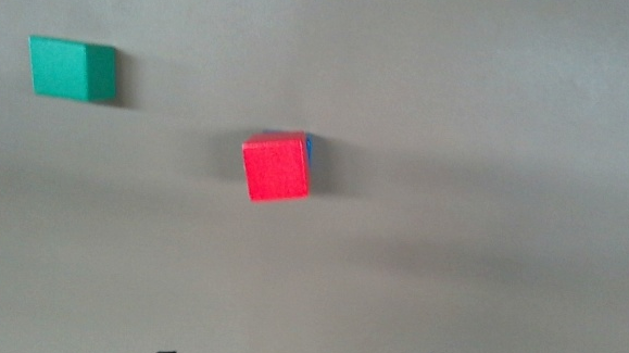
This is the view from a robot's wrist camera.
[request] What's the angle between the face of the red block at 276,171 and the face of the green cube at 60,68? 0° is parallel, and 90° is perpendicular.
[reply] 4°
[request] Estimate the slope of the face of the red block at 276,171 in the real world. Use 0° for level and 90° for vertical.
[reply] 4°
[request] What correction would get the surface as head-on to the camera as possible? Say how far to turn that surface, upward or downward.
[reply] turn it up by 14°
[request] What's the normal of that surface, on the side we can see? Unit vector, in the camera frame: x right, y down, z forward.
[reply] x=0.02, y=0.25, z=-0.97
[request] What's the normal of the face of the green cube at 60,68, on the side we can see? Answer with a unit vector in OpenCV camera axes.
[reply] x=-0.05, y=0.23, z=-0.97
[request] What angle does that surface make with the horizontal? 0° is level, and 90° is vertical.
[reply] 1°
